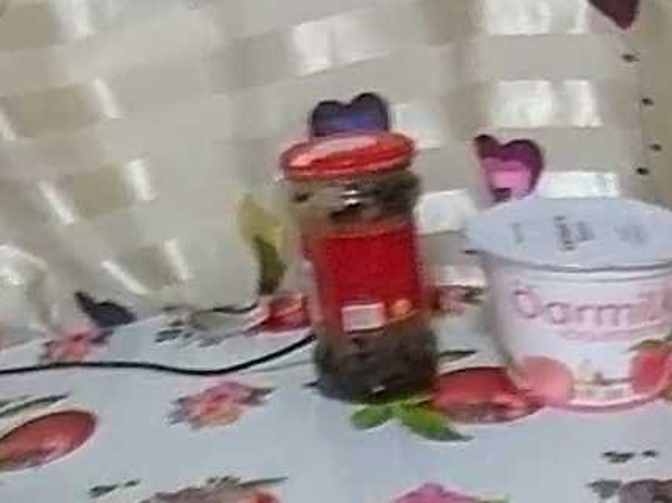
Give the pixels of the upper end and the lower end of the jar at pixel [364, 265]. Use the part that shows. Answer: [348, 132] and [378, 399]
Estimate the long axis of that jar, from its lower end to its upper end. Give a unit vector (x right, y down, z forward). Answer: (-0.12, -0.94, -0.31)
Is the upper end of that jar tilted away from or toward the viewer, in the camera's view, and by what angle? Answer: toward by 19°
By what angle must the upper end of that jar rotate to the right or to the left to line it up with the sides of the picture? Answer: turn it right by 6°
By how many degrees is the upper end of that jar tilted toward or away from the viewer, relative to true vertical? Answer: 0°
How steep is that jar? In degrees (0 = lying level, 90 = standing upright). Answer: 88°
